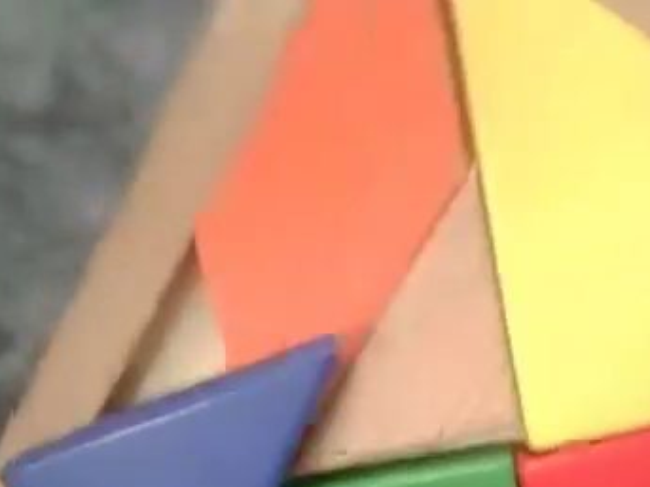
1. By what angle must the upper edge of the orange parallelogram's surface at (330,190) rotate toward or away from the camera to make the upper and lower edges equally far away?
Turn it toward the camera by 3°
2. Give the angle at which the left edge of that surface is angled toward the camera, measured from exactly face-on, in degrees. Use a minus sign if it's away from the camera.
-1
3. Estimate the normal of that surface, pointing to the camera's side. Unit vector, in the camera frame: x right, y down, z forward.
(-0.02, 0.01, -1.00)
